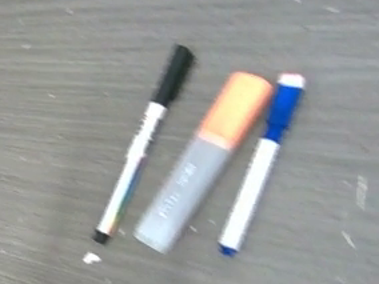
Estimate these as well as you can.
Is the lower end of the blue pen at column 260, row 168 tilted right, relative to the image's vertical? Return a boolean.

False

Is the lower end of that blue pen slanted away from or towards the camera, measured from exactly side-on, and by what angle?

10 deg towards.

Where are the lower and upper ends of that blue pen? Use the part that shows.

column 225, row 255 and column 297, row 74

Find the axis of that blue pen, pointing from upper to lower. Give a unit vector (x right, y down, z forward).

(-0.31, 0.93, -0.18)

